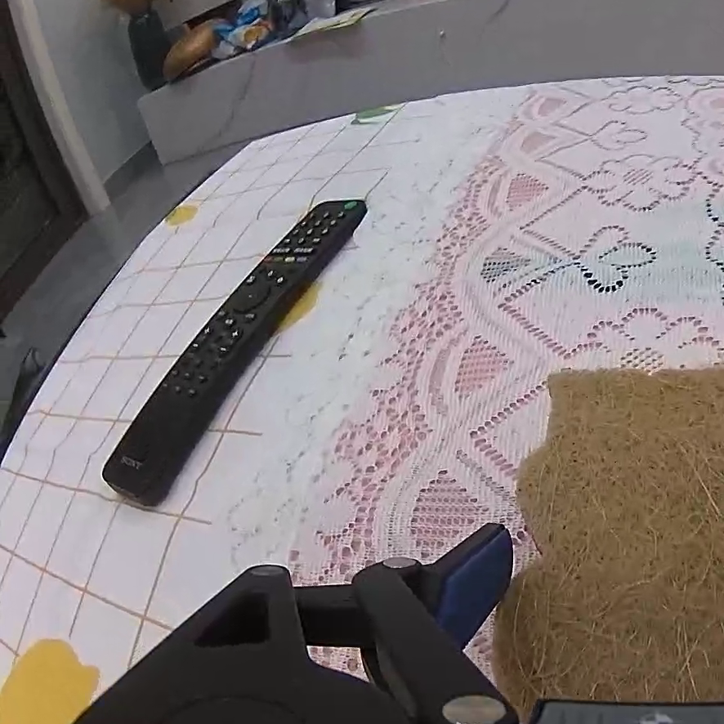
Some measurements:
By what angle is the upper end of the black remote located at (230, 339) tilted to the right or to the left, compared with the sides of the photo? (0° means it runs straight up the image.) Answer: right by 37°
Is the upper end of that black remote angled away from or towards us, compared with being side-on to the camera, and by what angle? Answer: away by 29°
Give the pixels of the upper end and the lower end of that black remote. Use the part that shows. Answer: (355, 194) and (125, 498)
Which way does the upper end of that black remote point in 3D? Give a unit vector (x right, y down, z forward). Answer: x=0.46, y=-0.70, z=0.54
